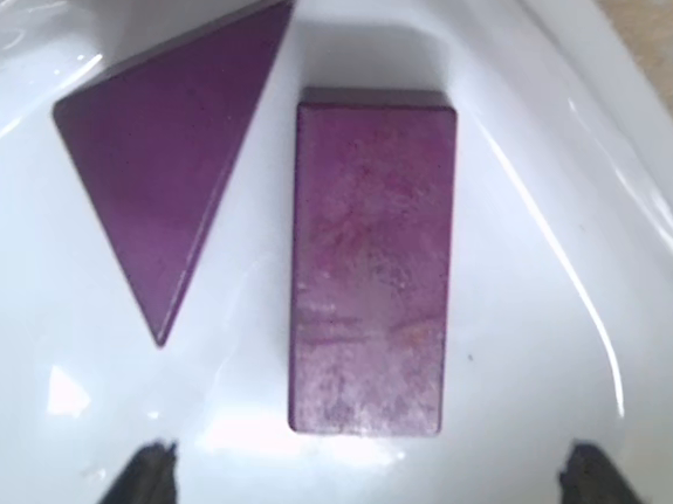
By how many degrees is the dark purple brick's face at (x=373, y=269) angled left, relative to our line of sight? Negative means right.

0

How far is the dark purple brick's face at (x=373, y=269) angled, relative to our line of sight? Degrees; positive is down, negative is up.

25

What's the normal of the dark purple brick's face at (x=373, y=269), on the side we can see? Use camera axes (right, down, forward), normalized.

(-0.05, 0.40, -0.91)

